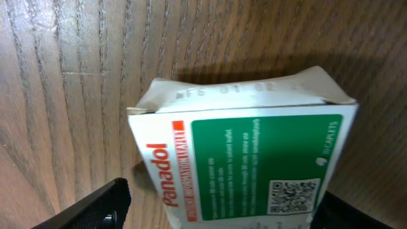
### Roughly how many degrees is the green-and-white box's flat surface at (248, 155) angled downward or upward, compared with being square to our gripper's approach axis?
Down by 4°.

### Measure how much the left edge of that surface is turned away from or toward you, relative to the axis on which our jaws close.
Away by 3°.

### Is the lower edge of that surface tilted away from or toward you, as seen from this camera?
Away.

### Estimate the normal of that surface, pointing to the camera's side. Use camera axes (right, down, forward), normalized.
x=-0.07, y=0.50, z=-0.87

